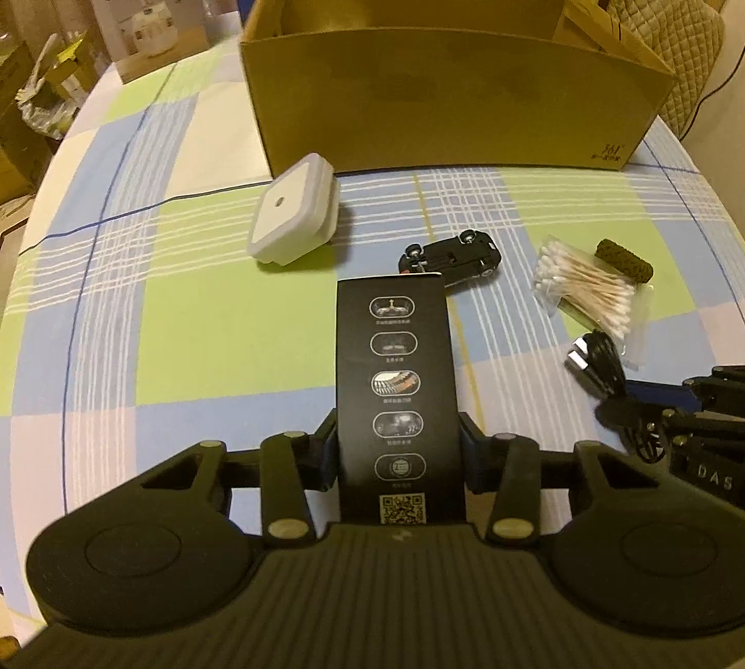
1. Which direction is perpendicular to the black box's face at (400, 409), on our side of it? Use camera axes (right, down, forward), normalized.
[-0.06, -0.32, -0.94]
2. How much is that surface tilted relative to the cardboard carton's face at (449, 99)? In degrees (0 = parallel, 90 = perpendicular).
89°.
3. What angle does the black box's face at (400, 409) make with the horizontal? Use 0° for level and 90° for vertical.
4°.
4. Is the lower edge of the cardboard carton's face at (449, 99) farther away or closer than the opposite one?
Farther away.
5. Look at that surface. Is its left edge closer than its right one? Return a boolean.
True
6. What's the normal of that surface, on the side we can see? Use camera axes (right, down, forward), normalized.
[0.14, 0.93, -0.34]
